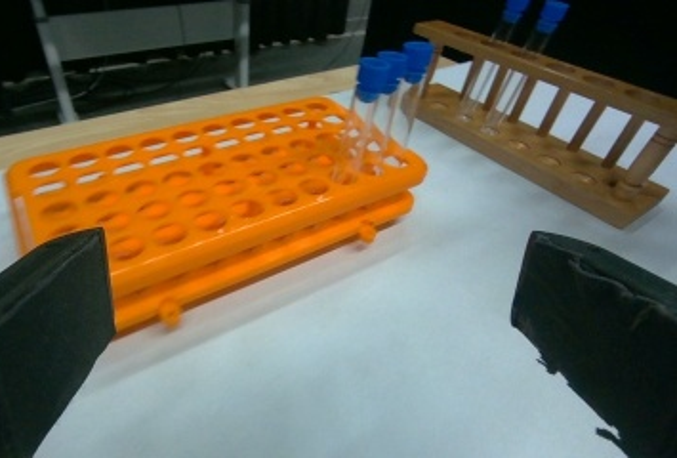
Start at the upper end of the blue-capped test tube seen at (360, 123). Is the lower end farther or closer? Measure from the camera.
Farther

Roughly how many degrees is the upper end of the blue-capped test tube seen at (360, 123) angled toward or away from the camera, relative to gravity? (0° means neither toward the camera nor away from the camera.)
Toward the camera by 1°

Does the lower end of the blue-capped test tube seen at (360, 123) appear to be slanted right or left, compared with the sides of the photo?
Left

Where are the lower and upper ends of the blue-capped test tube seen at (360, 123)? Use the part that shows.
(345, 183) and (377, 58)

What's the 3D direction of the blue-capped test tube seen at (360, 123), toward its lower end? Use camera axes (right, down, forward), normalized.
[-0.19, 0.73, 0.66]

